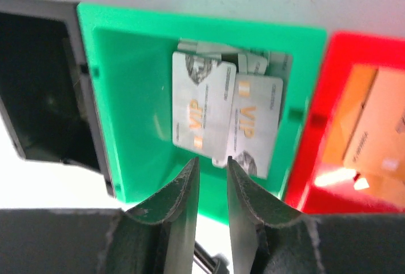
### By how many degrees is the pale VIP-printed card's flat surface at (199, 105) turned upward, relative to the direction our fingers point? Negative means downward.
22

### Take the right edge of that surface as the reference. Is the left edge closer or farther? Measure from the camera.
farther

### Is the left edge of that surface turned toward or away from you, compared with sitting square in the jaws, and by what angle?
24 degrees away

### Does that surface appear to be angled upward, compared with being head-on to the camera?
no

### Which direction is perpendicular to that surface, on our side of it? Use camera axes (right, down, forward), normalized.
(-0.45, 0.45, -0.77)

